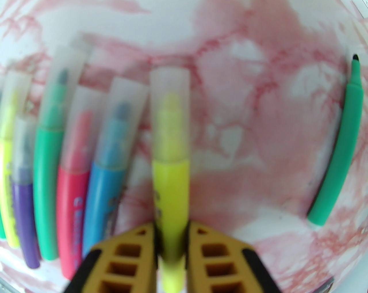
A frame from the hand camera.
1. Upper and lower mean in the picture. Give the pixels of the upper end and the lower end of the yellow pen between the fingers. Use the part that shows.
x=171, y=67 and x=171, y=292
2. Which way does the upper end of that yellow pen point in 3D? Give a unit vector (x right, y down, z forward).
[0.01, -0.98, -0.21]
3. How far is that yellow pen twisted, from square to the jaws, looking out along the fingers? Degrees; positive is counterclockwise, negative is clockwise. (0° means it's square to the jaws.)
-1
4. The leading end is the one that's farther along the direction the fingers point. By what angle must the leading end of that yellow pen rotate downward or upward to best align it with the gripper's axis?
Turn it down by 72 deg
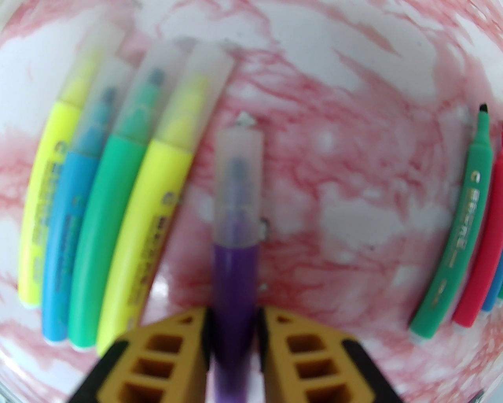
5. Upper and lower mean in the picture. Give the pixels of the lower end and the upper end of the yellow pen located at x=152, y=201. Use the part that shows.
x=111, y=358 and x=217, y=47
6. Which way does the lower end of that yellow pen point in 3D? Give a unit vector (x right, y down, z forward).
[-0.36, 0.93, 0.04]
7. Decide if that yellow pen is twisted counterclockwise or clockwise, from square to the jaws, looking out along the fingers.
CW
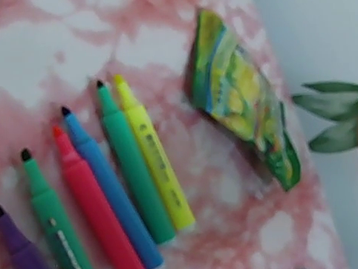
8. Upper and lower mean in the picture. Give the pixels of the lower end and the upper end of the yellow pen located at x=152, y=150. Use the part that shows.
x=187, y=227 and x=118, y=74
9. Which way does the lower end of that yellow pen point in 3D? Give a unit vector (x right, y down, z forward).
[0.41, 0.91, 0.05]
